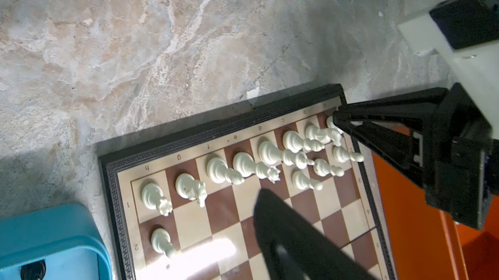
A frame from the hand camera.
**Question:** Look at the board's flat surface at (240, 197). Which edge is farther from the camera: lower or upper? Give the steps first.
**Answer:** Normal (right, down, forward): [0.66, 0.09, -0.74]
Result: Lower.

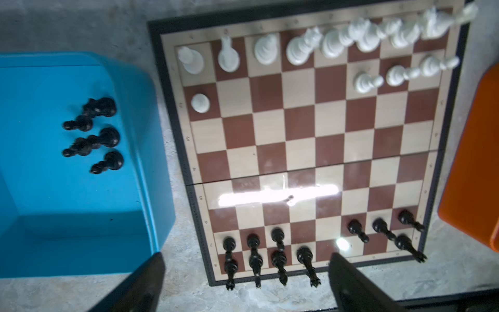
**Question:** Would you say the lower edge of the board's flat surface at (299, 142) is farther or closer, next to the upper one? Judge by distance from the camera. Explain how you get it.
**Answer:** Normal (right, down, forward): [0.05, 0.28, -0.96]
Result: Farther.

